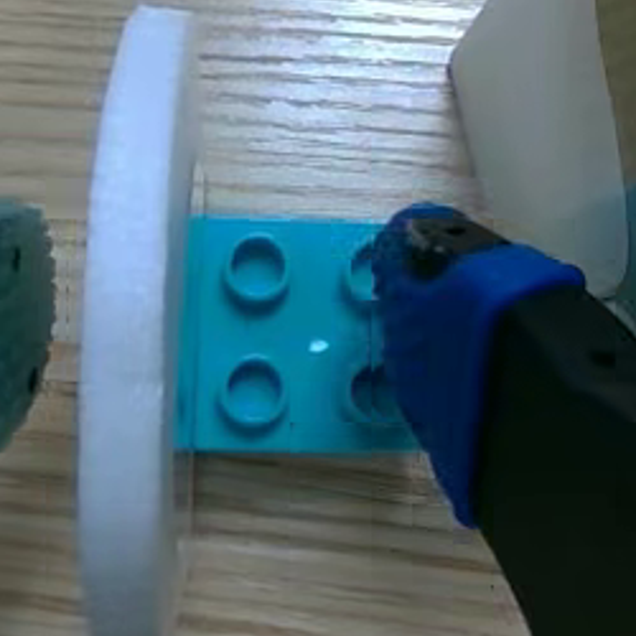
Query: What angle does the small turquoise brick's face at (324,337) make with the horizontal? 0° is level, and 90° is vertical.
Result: 19°
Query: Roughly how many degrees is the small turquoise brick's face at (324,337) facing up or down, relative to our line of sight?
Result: down by 6°
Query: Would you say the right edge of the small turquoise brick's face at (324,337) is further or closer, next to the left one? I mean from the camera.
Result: further
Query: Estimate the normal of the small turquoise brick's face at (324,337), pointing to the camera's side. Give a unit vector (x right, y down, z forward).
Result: x=0.32, y=0.07, z=-0.94
